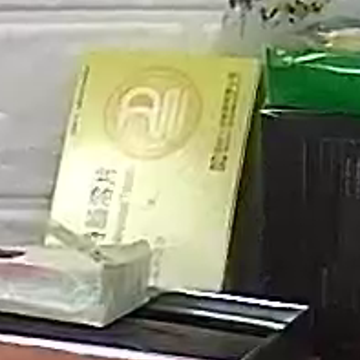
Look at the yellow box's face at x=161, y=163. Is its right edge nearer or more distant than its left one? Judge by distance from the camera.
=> Nearer.
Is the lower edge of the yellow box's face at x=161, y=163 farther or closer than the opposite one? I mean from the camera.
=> Closer.
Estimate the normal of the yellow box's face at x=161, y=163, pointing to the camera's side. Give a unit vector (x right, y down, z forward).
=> [-0.25, -0.30, -0.92]
